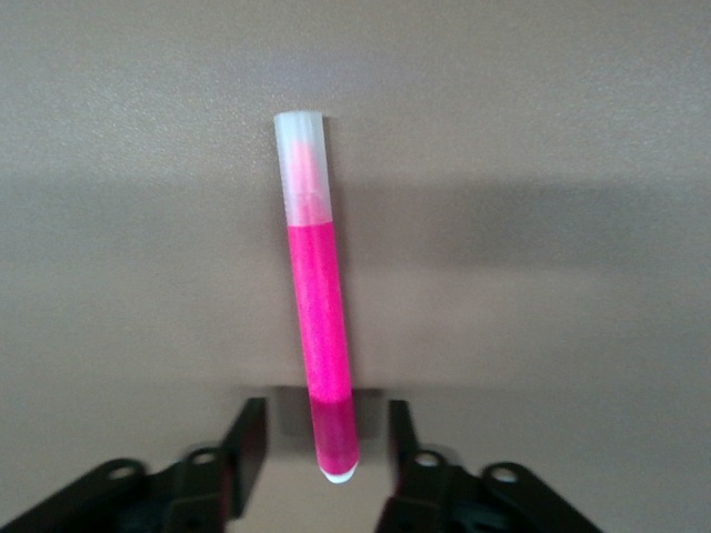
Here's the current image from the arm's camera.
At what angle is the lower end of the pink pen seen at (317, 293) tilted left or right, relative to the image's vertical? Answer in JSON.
{"direction": "right", "degrees": 7}
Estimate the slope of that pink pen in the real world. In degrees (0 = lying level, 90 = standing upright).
3 deg
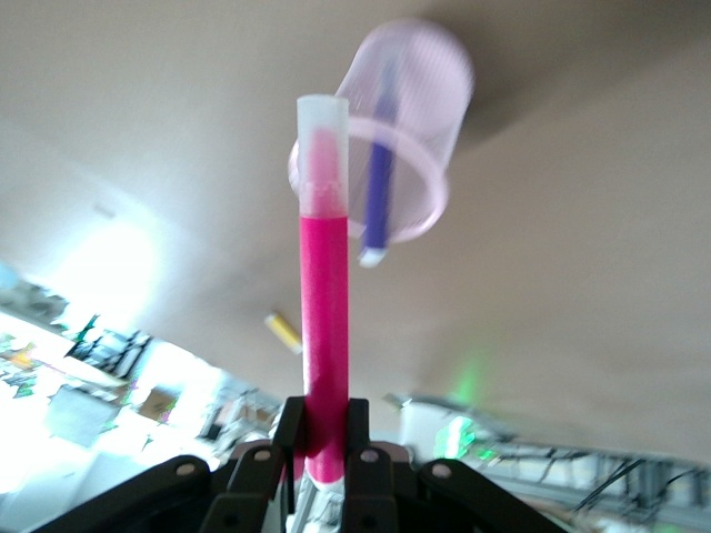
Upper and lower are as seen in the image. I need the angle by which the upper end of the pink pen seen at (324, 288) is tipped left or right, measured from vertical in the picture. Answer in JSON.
{"direction": "none", "degrees": 0}
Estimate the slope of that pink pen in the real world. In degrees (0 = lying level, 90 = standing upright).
44 deg
